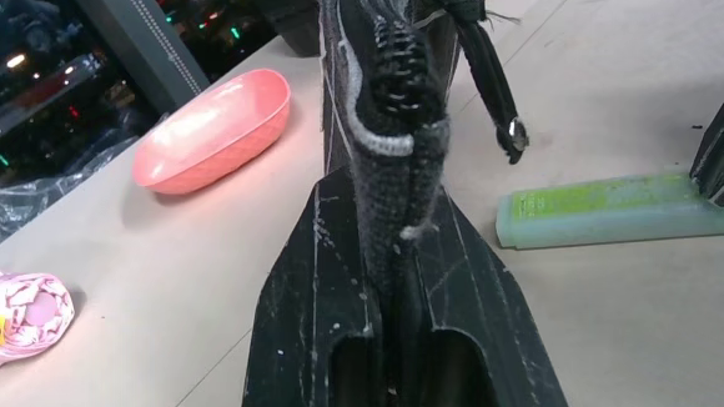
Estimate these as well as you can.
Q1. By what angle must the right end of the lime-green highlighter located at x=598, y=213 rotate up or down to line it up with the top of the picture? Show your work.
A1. Ends: right x=721, y=201; left x=495, y=224
Result: Turn it 6° down

